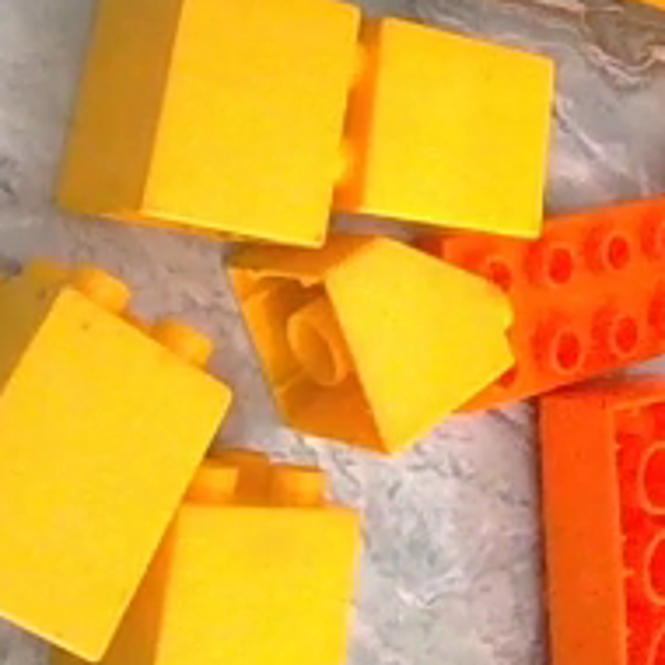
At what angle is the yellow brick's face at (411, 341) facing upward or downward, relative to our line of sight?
6° downward
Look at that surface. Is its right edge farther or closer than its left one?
Farther
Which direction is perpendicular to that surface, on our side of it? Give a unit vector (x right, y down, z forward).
[0.56, 0.09, -0.82]
